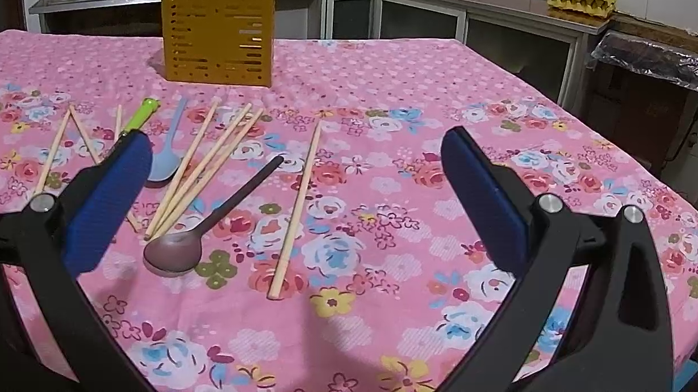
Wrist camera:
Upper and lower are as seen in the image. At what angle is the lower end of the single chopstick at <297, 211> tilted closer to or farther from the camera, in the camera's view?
closer to the camera by 49°
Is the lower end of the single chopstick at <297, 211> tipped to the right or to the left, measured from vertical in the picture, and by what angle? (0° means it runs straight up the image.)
to the left by 15°
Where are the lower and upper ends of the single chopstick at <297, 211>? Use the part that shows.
<272, 300> and <320, 119>
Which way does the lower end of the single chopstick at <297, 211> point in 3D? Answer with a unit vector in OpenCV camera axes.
(-0.05, 0.67, -0.74)
